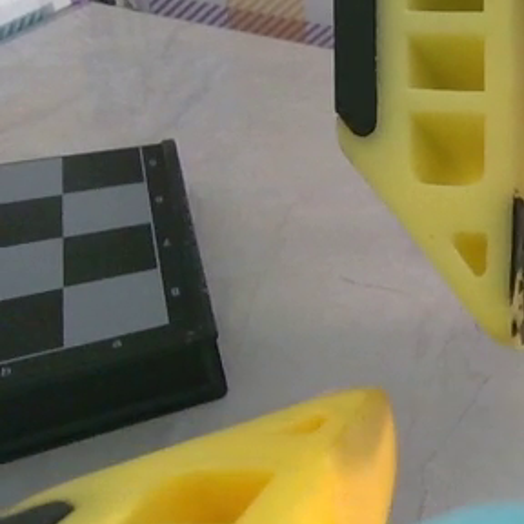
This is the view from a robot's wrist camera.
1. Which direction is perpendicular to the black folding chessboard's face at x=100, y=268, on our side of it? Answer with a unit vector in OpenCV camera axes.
[-0.09, -0.76, -0.65]
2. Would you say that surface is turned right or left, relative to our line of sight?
left
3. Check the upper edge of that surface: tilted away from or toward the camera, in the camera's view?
away
